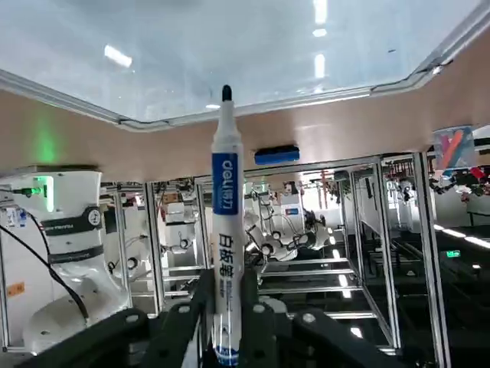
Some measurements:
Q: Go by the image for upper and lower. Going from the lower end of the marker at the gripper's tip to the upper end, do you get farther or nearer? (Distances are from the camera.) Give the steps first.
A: Ends: upper (226, 85); lower (228, 366)
Axis, lower to upper (right, down, forward): (0.00, -0.99, -0.15)
Result: Nearer.
